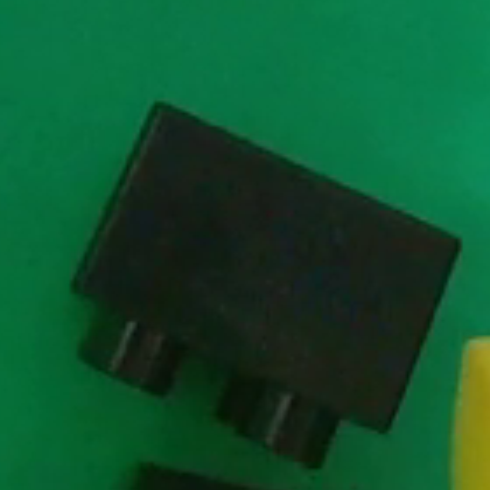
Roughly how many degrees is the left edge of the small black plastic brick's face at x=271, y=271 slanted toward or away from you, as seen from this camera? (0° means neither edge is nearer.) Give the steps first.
Normal (right, down, forward): x=0.13, y=-0.09, z=-0.99
Result: toward by 9 degrees
